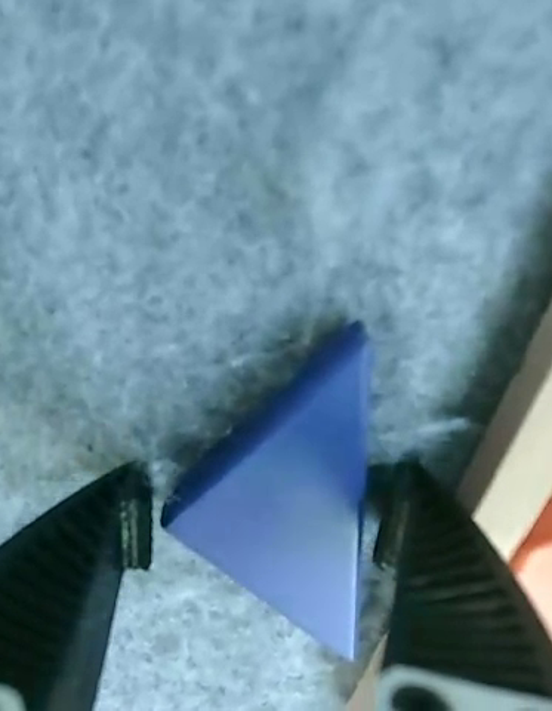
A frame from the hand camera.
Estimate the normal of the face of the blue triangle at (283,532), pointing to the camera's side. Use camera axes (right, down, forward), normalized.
[-0.05, 0.45, -0.89]
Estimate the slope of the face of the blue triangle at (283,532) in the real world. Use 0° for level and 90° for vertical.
5°.
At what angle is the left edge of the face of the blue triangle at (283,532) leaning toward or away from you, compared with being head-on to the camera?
4° away from me.
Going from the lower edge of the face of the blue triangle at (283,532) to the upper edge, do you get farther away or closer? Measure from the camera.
Closer.
